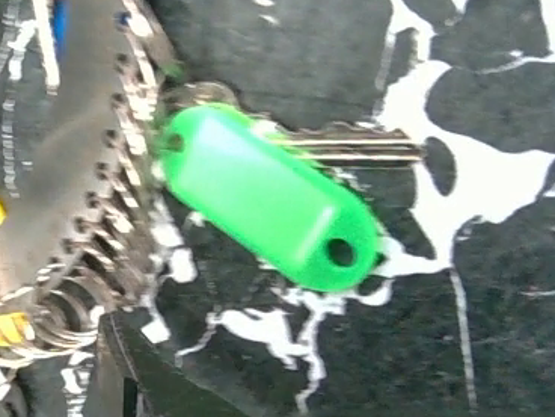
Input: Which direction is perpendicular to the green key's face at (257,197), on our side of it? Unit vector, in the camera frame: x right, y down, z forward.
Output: [-0.42, 0.18, -0.89]
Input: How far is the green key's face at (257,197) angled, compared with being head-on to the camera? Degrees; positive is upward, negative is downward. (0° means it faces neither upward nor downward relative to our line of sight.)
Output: -10
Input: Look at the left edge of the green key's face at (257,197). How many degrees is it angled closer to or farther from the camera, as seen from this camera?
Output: farther by 27 degrees
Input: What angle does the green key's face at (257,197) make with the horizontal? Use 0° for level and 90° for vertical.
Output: 4 degrees
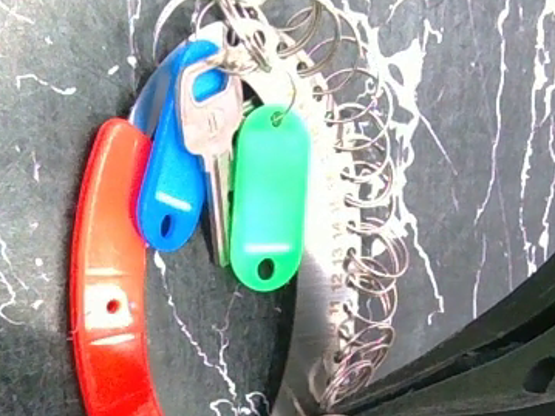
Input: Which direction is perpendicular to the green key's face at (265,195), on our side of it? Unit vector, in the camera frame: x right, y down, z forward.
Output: [0.52, 0.10, -0.85]
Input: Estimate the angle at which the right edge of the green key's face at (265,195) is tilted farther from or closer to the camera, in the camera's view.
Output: farther by 31 degrees
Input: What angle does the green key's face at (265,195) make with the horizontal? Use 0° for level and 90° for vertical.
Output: 12 degrees
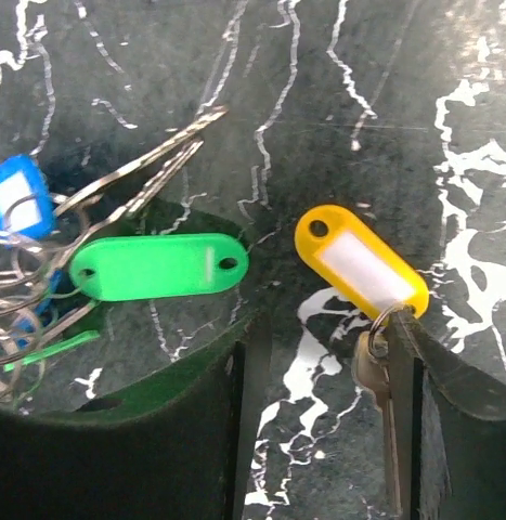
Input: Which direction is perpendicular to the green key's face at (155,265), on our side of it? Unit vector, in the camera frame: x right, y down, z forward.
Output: [0.13, 0.33, -0.94]
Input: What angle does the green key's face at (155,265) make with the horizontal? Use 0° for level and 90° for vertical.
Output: 23 degrees
